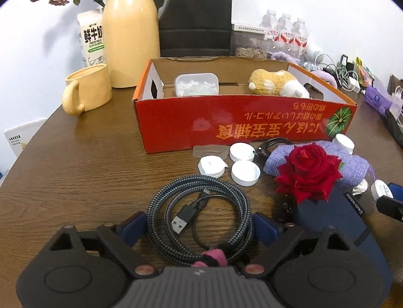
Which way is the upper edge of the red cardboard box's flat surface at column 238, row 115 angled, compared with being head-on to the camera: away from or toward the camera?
Toward
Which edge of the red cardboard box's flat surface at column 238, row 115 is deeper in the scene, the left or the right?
The right edge
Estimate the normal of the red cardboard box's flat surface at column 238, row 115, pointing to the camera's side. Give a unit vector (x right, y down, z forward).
[0.17, 0.68, -0.71]
